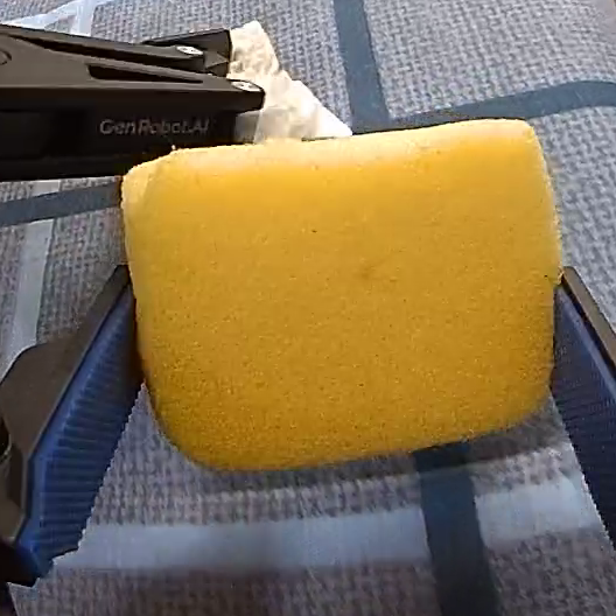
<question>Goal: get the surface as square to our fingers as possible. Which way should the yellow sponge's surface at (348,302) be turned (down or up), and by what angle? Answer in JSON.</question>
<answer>{"turn": "down", "degrees": 24}</answer>
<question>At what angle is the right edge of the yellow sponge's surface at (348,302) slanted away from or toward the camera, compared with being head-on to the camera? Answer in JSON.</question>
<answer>{"direction": "away", "degrees": 6}</answer>
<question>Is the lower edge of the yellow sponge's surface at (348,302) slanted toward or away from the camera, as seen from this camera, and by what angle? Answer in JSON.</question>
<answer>{"direction": "away", "degrees": 7}</answer>
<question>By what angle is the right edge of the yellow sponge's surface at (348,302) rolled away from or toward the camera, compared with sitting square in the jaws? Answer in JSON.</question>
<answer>{"direction": "away", "degrees": 5}</answer>
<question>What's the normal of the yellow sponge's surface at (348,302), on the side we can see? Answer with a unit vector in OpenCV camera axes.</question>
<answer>[0.05, 0.14, -0.99]</answer>
